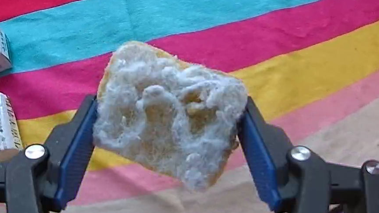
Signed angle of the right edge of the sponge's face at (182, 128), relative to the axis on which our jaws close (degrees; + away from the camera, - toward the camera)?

-4

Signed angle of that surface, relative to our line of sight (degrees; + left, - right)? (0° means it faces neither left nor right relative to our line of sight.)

2

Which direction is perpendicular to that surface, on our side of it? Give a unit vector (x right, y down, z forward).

x=0.00, y=-0.09, z=-1.00

